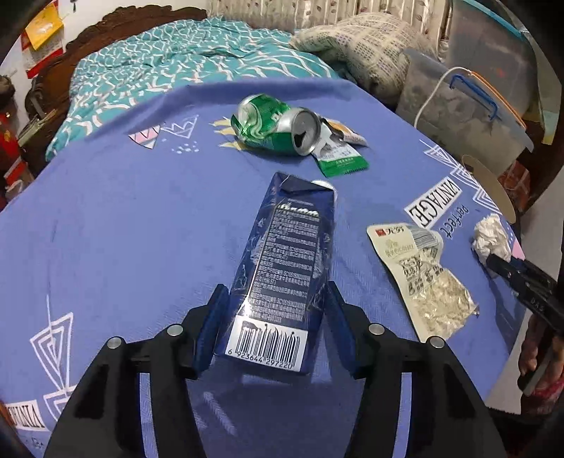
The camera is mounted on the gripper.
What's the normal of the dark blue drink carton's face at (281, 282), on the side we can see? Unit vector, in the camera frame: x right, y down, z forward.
(0.10, -0.55, -0.83)
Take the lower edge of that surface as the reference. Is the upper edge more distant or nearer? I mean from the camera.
More distant.
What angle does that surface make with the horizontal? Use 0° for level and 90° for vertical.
3°.
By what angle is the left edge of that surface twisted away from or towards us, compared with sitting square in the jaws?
Towards by 4°.
